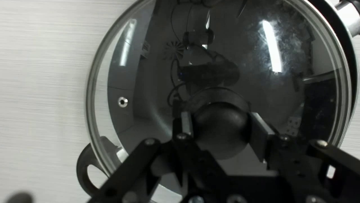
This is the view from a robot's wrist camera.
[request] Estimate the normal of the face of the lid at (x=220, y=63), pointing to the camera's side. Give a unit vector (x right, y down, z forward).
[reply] (-0.06, 0.19, -0.98)
